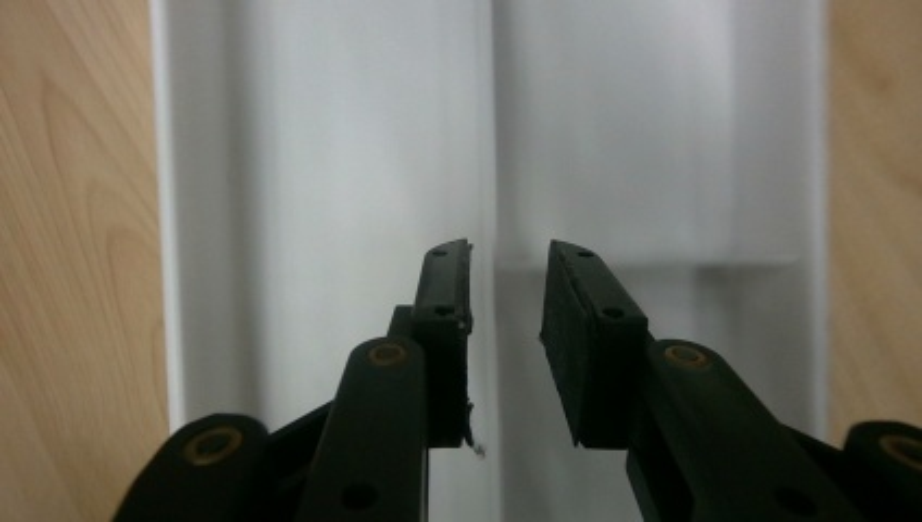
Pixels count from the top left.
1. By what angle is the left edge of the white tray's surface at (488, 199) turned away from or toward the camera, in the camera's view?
4° toward
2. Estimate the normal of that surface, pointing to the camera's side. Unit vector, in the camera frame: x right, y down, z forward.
x=0.02, y=0.04, z=-1.00
